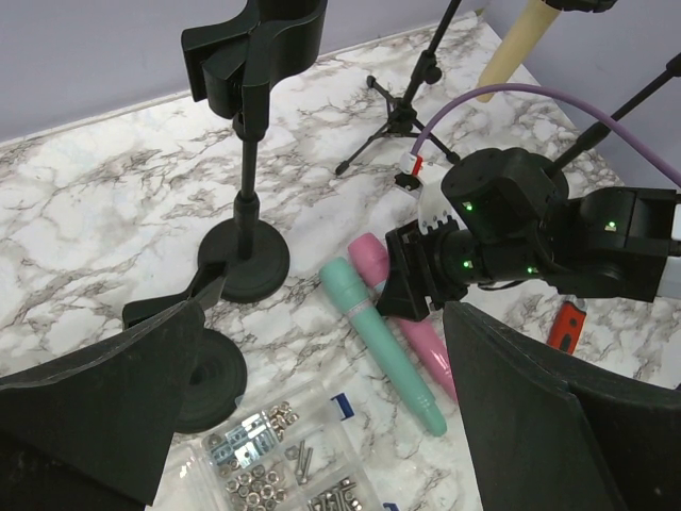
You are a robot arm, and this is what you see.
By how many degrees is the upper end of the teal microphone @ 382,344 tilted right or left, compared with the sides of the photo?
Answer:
left by 35°
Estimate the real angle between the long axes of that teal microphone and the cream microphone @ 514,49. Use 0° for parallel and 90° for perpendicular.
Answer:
89°
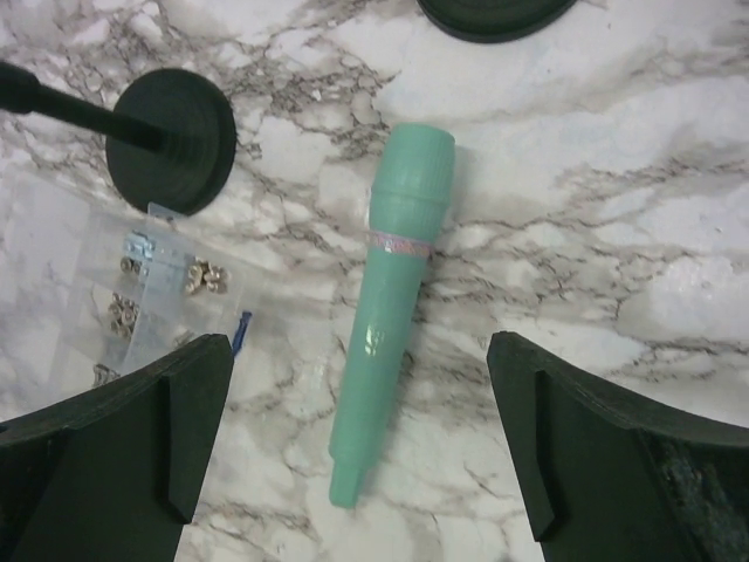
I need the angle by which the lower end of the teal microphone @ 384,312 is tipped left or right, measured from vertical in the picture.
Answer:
left by 12°
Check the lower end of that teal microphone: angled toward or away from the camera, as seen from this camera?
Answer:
away from the camera
